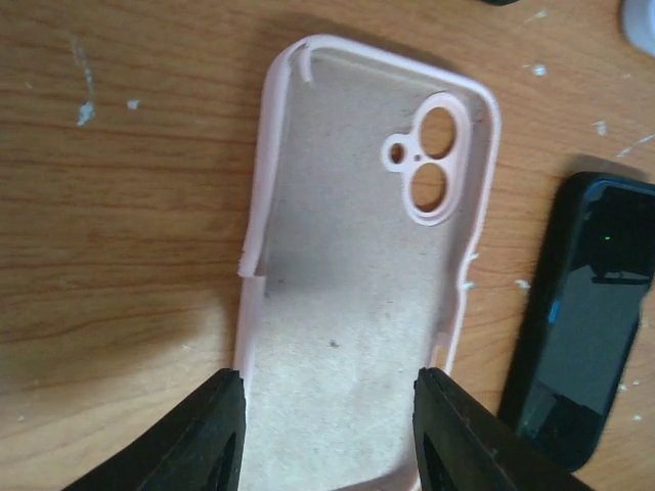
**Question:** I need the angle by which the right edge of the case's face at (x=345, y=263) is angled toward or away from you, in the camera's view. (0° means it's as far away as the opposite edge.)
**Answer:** away by 30°

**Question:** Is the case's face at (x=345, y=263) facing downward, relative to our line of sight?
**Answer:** yes

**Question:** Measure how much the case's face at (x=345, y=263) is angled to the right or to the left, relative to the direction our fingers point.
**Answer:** right by 27°

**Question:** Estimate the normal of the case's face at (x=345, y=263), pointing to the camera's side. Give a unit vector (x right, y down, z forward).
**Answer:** x=0.45, y=0.23, z=-0.87

